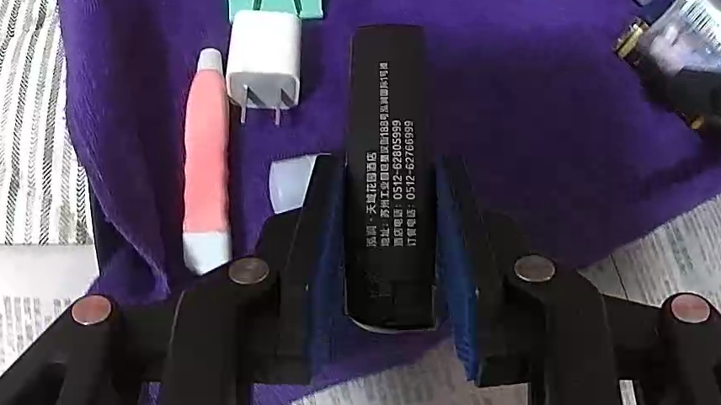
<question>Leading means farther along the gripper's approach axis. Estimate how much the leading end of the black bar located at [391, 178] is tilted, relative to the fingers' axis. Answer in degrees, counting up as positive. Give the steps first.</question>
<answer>Ends: upper [384, 25]; lower [398, 331]
Axis, lower to upper (right, down, forward): (-0.02, -0.96, 0.27)
Fingers: (0.04, -0.55, 0.84)
Result: 41</answer>
